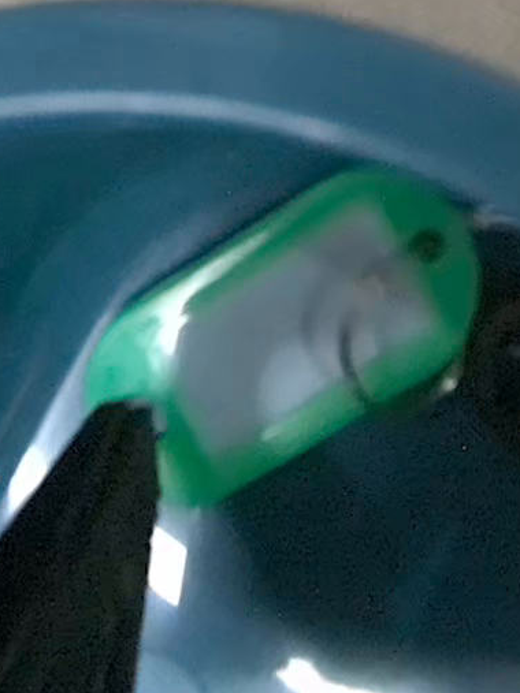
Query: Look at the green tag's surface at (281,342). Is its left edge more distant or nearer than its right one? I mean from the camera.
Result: more distant
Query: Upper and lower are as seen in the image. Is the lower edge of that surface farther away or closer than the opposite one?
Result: farther away
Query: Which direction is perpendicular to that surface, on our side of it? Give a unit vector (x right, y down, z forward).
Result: (-0.19, 0.27, -0.95)
